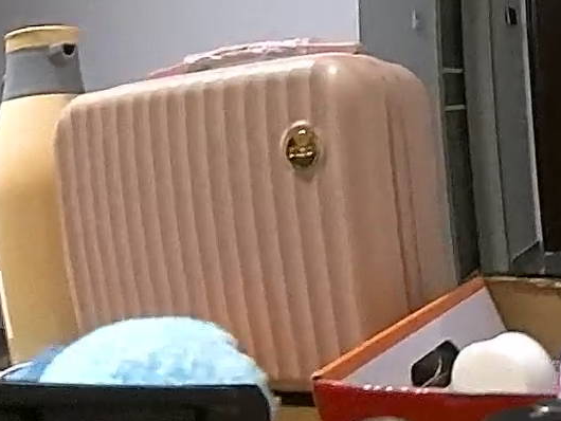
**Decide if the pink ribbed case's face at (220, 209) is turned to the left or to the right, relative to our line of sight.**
to the left

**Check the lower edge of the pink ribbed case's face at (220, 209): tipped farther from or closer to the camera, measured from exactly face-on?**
farther from the camera

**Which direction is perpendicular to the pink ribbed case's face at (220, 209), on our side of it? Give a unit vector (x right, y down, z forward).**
(-0.50, 0.14, -0.85)

